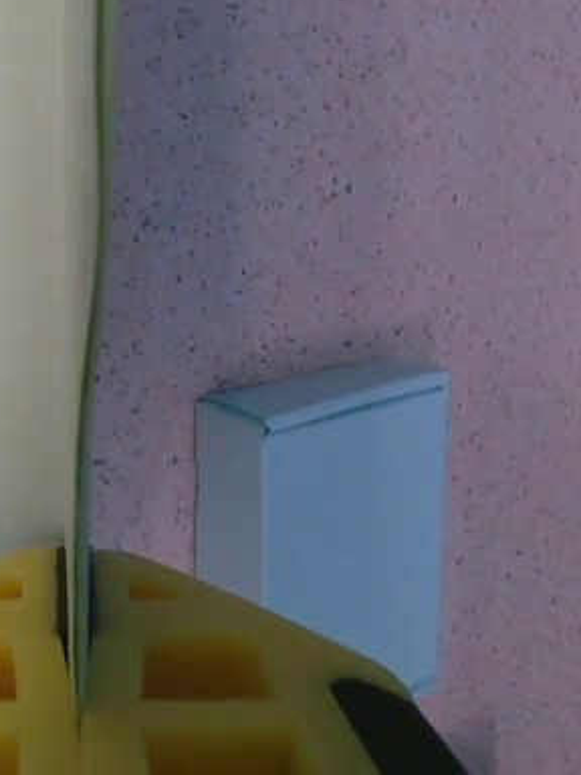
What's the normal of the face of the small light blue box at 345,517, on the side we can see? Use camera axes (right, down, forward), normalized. (0.64, 0.23, -0.73)
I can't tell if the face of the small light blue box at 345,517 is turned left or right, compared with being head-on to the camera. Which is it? right
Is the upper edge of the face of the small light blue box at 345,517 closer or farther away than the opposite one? closer
